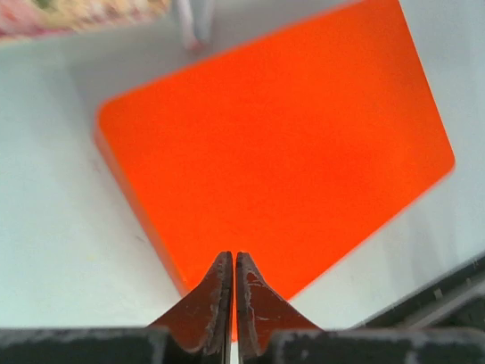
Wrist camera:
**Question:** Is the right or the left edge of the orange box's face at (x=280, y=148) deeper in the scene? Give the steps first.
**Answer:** Normal (right, down, forward): (0.44, -0.09, -0.89)
Result: right

